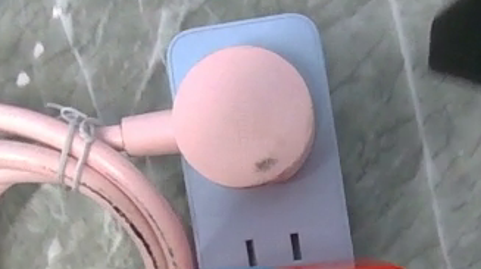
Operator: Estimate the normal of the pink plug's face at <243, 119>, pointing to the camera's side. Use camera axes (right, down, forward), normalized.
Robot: (-0.10, -0.15, -0.98)
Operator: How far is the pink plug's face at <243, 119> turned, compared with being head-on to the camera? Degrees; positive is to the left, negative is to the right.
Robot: 6
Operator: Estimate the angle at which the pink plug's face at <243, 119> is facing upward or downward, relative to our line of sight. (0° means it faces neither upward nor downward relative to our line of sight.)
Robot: Up by 10°
